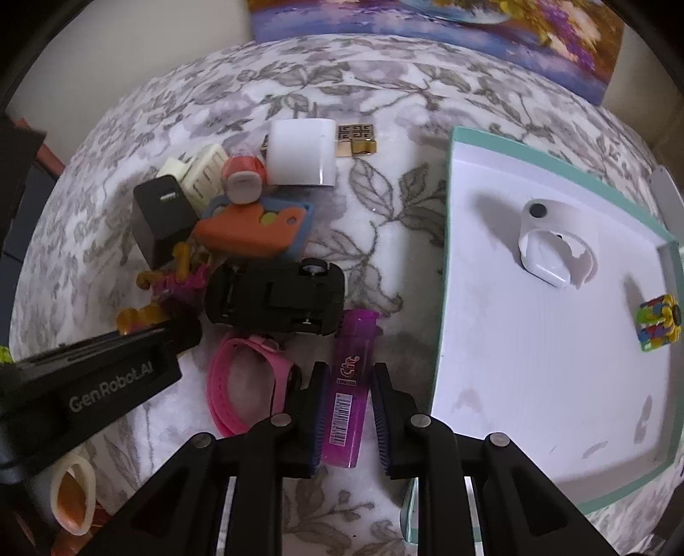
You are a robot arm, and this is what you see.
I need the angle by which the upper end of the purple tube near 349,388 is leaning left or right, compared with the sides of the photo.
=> right by 8°
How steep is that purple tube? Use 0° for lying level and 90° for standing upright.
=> 3°
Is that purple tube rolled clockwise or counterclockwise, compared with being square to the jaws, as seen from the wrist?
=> clockwise
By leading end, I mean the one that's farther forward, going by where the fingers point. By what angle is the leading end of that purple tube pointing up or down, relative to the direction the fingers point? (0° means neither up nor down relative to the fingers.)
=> up by 58°
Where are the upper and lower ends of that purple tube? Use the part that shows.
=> 359,308 and 337,466
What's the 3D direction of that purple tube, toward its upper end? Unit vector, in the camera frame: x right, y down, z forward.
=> [0.14, -0.92, 0.37]
